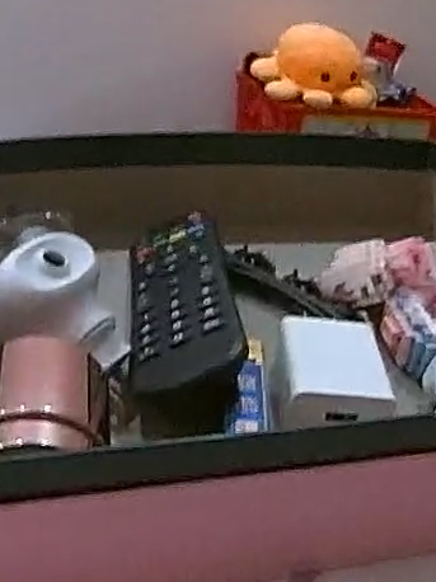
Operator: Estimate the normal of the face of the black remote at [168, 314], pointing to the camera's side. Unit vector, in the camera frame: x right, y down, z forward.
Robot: x=-0.37, y=-0.82, z=-0.45
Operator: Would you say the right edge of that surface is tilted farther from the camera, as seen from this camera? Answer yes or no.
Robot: No.
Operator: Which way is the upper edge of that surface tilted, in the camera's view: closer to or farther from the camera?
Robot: Farther.
